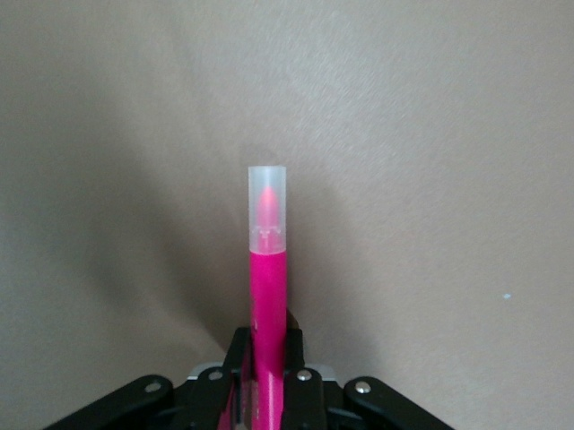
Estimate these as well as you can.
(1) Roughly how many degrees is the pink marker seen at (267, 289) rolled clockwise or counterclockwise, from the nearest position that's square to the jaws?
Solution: 0 degrees
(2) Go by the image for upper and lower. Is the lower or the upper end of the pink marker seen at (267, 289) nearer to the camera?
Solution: the upper end
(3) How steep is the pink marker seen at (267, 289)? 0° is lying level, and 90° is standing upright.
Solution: 2 degrees
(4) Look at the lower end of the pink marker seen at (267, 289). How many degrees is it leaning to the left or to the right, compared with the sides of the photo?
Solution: 1 degree to the right
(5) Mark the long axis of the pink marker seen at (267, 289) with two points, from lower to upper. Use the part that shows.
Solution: (270, 429) and (264, 166)
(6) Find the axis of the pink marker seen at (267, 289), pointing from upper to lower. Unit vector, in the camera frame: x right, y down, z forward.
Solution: [0.02, 1.00, 0.07]
